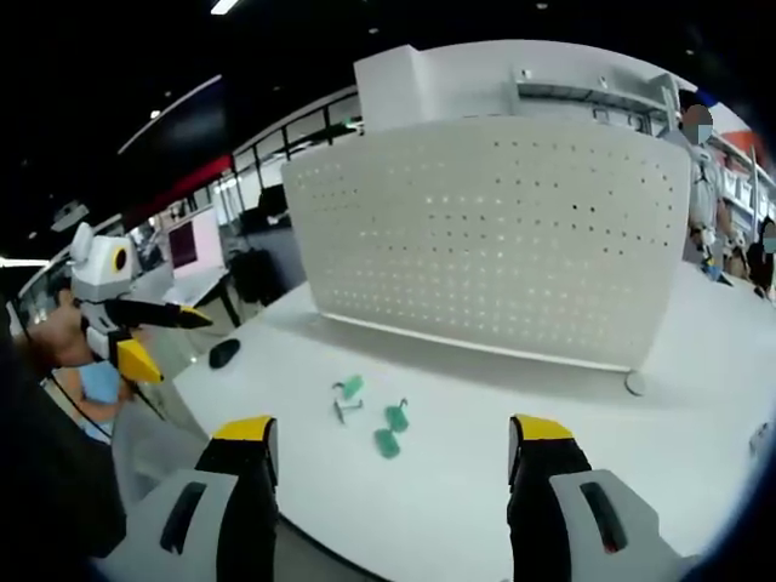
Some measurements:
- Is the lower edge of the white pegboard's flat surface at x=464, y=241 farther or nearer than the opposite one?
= Farther.
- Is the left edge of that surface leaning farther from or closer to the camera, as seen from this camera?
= Farther.
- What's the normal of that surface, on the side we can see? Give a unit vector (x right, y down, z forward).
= x=-0.50, y=0.46, z=-0.74
